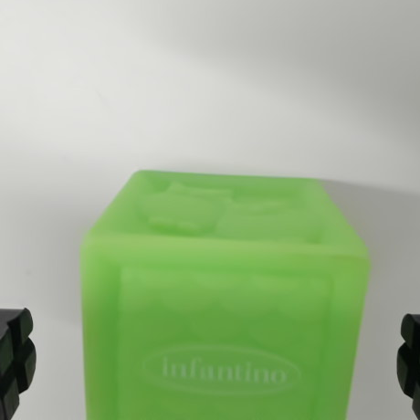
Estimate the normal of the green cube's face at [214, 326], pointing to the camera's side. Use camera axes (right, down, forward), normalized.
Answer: [-0.04, 0.27, -0.96]
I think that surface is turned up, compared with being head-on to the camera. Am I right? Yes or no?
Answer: no
